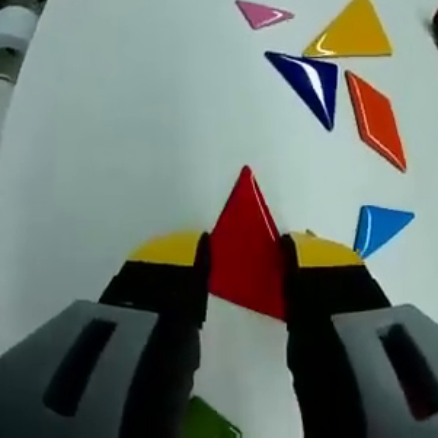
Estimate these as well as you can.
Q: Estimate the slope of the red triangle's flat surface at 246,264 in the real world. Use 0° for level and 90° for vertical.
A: 2°
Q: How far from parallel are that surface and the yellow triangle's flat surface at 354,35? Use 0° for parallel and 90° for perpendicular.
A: 2°
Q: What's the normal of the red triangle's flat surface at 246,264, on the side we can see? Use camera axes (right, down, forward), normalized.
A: x=-0.10, y=-0.11, z=-0.99
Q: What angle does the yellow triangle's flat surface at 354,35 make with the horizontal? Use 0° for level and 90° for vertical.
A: 0°
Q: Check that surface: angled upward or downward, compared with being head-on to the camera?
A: up
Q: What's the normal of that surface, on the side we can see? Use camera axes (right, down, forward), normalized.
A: x=-0.08, y=-0.14, z=-0.99
